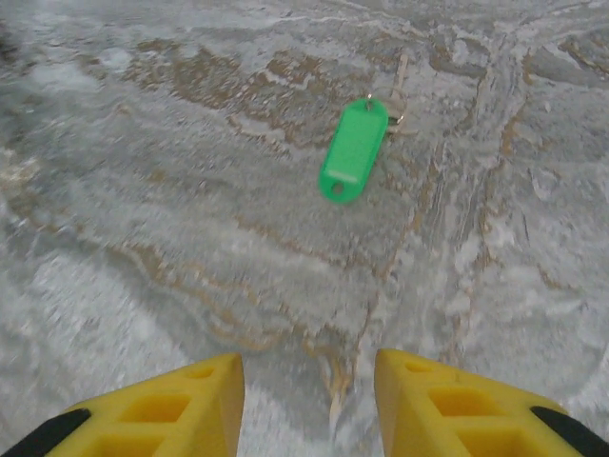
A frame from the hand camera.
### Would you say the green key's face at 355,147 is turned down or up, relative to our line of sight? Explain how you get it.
Normal (right, down, forward): [-0.31, -0.14, -0.94]
Result: up

